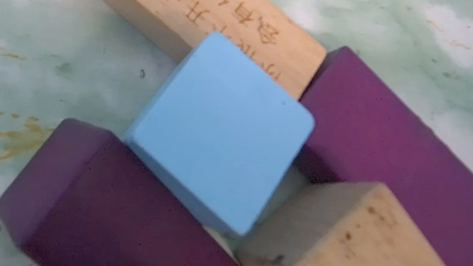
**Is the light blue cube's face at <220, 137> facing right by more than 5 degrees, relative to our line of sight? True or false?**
true

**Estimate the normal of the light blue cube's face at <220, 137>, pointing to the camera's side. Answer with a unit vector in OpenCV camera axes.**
[0.40, -0.12, -0.91]

